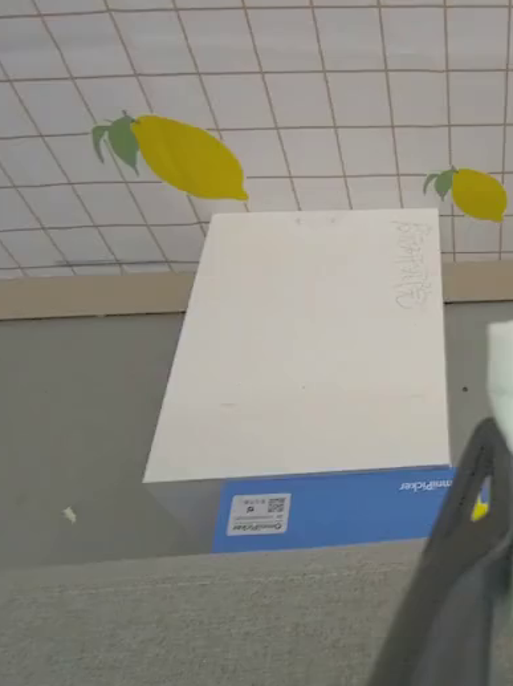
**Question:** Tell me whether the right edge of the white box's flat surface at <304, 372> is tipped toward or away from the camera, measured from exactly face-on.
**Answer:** toward

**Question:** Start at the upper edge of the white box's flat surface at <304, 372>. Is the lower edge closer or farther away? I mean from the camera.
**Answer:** closer

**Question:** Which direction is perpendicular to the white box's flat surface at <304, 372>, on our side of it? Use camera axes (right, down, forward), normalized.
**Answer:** (-0.25, -0.63, -0.74)

